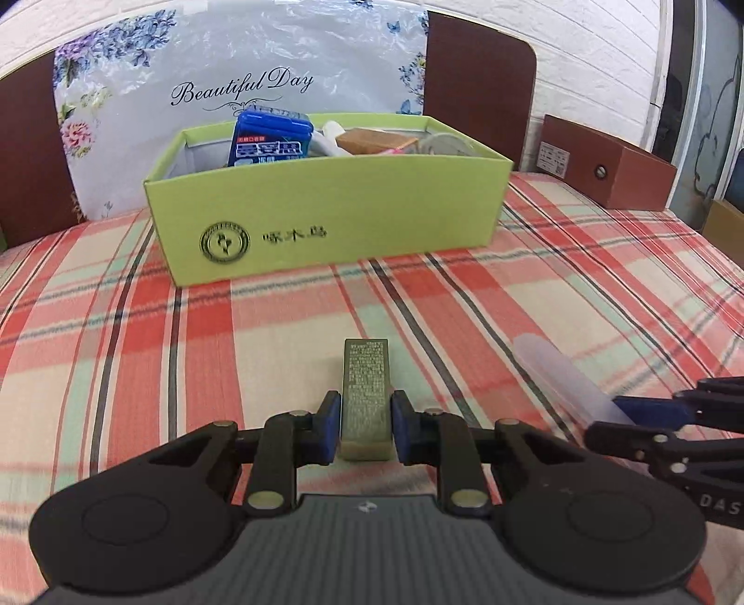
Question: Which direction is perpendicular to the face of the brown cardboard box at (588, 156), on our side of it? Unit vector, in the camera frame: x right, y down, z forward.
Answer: x=-0.93, y=0.19, z=-0.32

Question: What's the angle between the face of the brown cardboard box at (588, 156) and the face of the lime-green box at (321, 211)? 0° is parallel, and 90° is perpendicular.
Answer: 87°

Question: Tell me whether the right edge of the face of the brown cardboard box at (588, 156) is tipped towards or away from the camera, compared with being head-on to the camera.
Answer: Towards the camera

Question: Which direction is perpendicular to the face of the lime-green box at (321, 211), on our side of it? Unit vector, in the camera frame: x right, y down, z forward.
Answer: x=0.31, y=0.66, z=-0.68

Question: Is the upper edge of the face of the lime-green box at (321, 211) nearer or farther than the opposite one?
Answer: Nearer

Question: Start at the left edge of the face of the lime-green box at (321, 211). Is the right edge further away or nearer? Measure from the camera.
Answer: Further away

